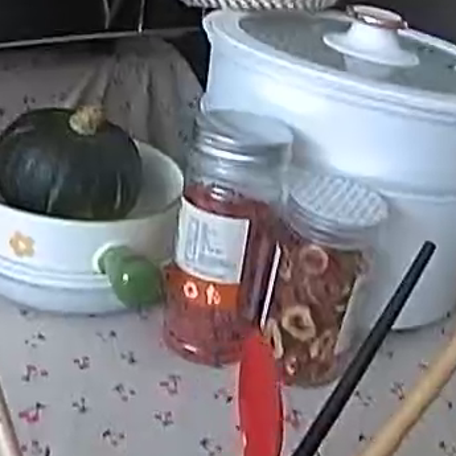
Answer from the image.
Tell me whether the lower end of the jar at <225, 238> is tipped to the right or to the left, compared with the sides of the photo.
to the left

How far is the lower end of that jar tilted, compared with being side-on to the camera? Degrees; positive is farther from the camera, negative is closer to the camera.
24

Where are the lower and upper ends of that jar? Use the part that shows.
<200, 363> and <248, 113>

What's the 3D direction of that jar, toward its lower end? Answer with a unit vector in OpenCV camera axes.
x=-0.18, y=0.91, z=0.38

